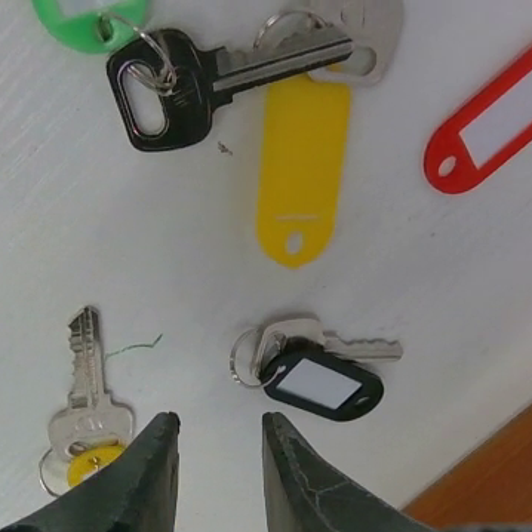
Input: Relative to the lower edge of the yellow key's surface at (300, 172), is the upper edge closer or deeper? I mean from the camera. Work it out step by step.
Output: Normal (right, down, forward): (0.39, 0.27, -0.88)
Result: Closer.
